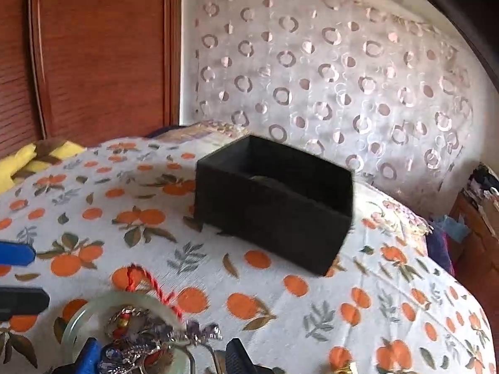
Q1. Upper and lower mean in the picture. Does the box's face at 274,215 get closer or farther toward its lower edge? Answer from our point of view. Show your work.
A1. Normal (right, down, forward): x=-0.36, y=0.36, z=-0.86
Result: Farther

